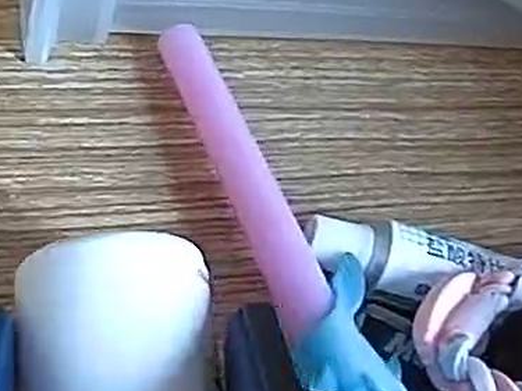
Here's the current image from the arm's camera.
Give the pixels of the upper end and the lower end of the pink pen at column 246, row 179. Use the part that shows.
column 171, row 27 and column 319, row 332
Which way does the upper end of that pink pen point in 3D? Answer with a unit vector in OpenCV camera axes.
[-0.39, -0.79, 0.48]
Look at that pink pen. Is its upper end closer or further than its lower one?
further
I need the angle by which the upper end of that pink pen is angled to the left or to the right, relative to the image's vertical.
left by 26°
